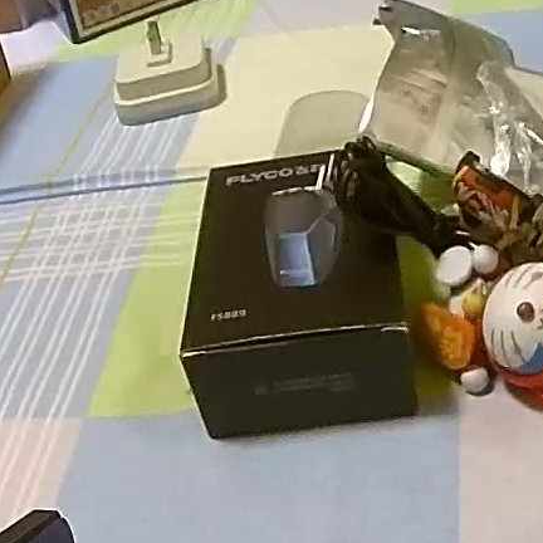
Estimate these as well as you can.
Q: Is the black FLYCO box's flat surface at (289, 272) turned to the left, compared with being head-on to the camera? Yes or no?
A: yes
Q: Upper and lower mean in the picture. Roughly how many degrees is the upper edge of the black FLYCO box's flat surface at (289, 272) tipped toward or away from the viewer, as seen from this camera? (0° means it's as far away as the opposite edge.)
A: away from the viewer by 53°
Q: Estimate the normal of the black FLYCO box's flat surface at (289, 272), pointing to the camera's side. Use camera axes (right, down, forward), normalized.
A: (-0.19, -0.79, -0.59)
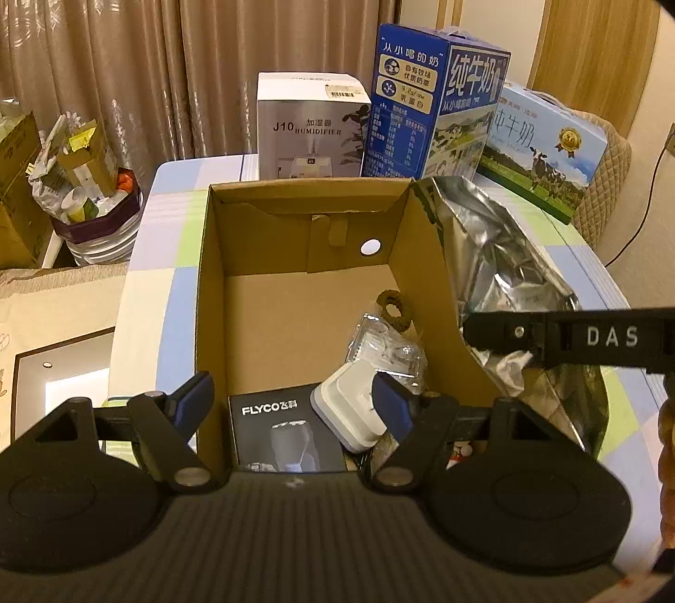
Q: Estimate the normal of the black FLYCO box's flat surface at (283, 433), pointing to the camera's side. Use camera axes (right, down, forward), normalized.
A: (0.13, -0.63, -0.77)
